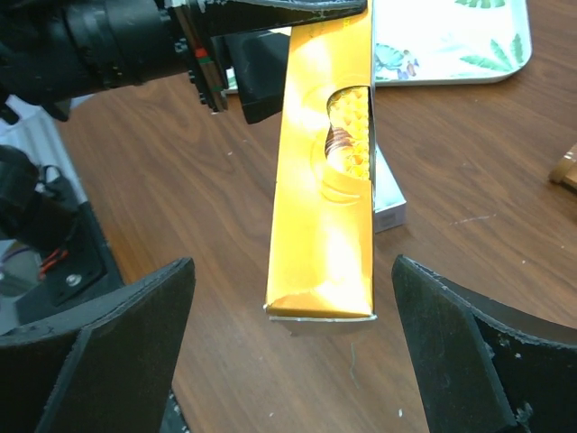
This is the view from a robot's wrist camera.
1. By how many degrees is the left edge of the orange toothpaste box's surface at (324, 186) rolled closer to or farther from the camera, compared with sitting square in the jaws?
7 degrees farther from the camera
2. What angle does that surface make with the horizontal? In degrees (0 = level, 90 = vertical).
9 degrees
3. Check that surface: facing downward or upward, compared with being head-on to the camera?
upward
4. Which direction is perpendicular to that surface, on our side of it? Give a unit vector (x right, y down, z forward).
[-0.14, -0.37, -0.92]
